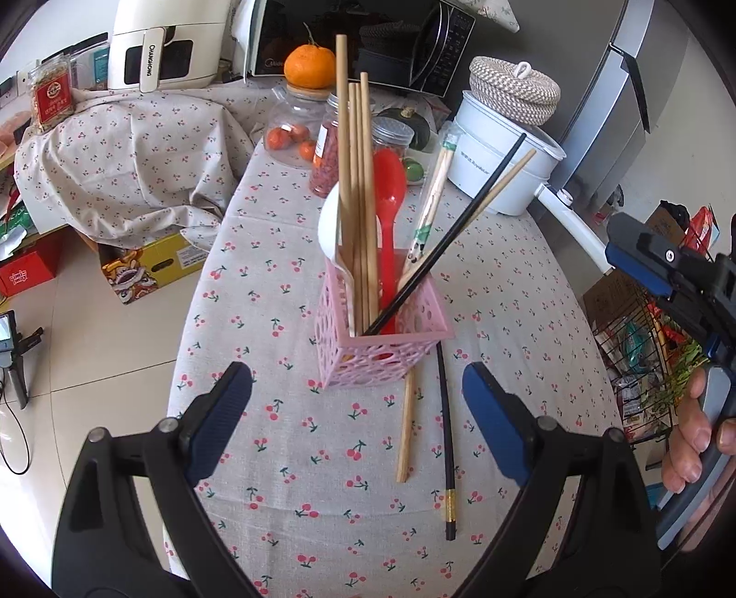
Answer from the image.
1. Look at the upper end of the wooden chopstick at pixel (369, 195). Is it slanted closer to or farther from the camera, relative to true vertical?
Farther.
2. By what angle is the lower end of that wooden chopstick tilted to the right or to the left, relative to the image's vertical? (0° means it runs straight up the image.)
Right by 2 degrees.
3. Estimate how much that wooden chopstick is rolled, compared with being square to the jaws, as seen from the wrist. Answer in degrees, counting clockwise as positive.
-3
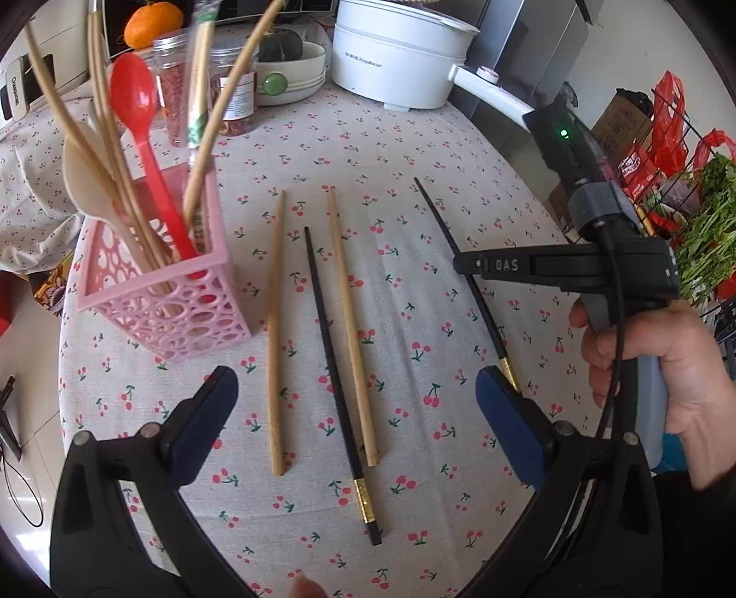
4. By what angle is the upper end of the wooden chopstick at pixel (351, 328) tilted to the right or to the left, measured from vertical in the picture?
Left by 9 degrees.
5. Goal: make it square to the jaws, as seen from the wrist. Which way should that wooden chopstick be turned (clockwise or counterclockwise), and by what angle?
Turn it CW by 12 degrees.
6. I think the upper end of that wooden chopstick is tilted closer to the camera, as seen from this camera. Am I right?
No.
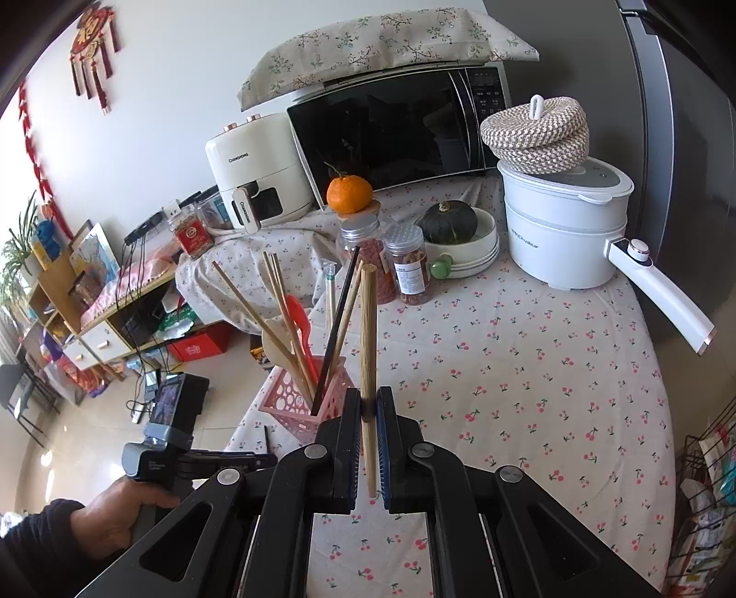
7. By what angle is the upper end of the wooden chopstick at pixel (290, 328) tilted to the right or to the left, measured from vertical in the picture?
Left by 18 degrees.
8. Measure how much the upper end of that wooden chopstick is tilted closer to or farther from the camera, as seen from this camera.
Closer by 2 degrees.
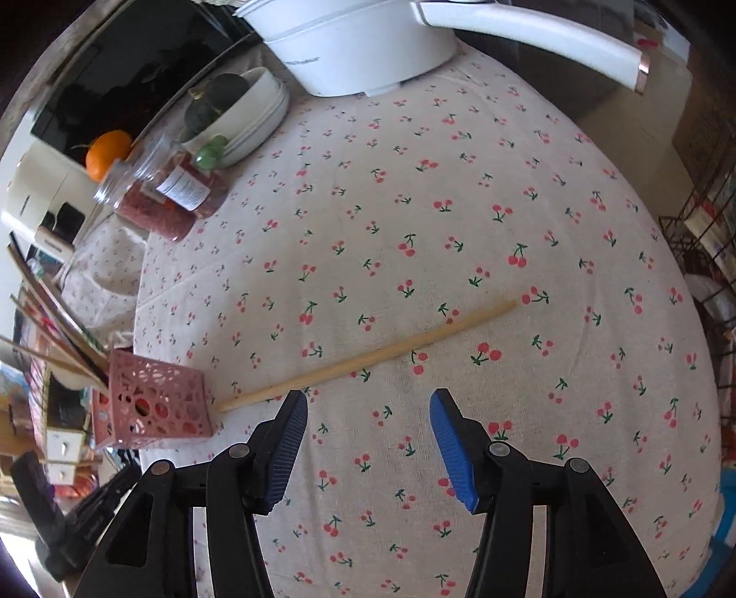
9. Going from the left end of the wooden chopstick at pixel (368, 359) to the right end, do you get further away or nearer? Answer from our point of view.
Nearer.
